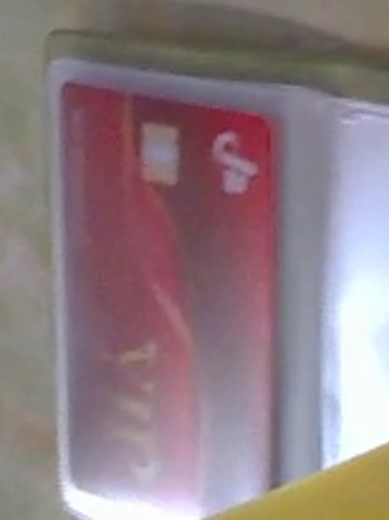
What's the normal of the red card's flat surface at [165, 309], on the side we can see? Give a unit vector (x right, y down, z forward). [-0.70, 0.27, -0.66]
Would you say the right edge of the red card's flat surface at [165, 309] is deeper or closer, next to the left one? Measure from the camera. Closer
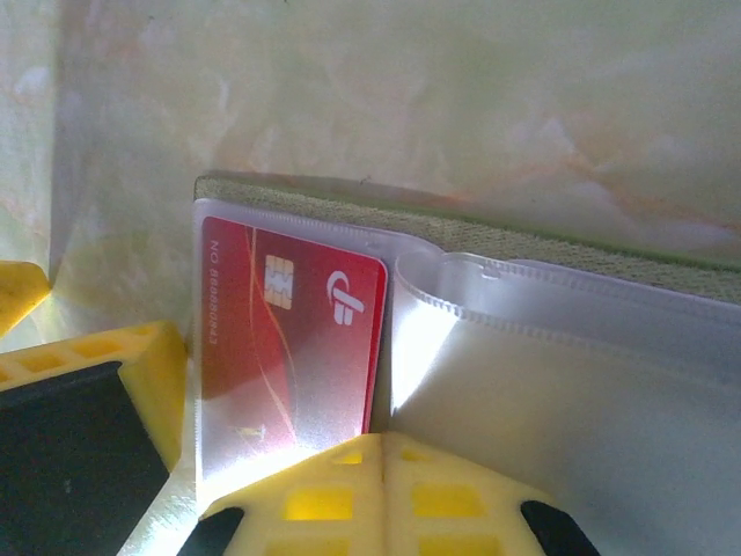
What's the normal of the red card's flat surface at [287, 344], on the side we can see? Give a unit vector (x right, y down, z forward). [-0.56, 0.16, -0.81]
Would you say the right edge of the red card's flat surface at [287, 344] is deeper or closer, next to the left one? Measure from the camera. Closer
